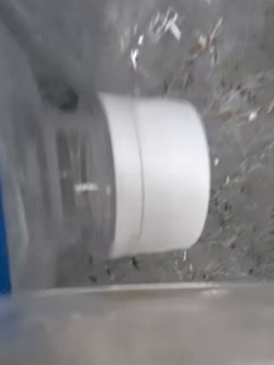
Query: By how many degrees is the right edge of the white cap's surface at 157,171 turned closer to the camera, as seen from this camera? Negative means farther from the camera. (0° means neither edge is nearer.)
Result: -19
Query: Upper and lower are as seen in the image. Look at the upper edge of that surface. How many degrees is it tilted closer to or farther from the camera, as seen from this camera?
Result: 22° farther
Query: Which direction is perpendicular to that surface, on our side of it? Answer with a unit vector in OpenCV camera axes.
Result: (0.27, -0.35, -0.90)
